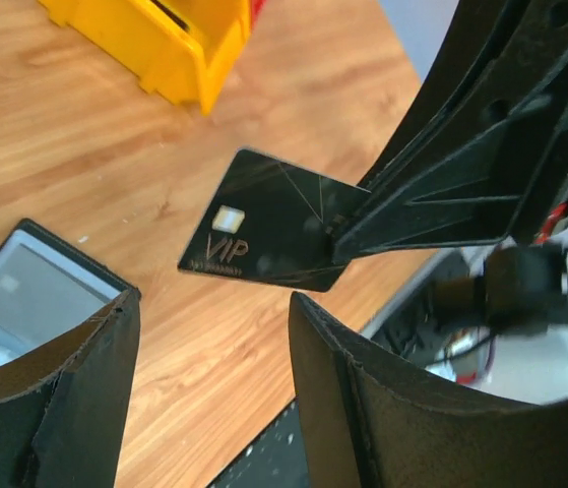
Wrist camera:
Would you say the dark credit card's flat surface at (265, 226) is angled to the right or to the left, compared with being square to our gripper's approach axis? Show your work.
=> Normal (right, down, forward): (0.46, 0.52, -0.72)
Fingers: (-0.09, -0.77, 0.63)
Result: right
